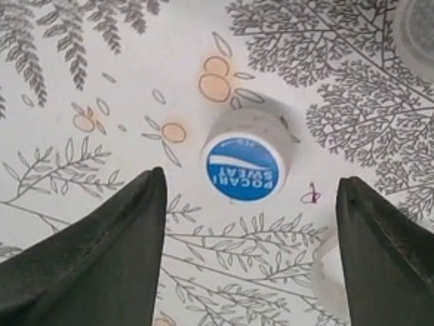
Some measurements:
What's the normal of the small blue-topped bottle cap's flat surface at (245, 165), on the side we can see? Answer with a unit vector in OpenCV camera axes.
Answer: (-0.24, 0.51, -0.83)
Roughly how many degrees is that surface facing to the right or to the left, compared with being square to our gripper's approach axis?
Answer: 11° left
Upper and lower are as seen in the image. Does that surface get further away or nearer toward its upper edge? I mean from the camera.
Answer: nearer
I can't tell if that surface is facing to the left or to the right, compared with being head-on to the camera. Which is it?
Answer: left
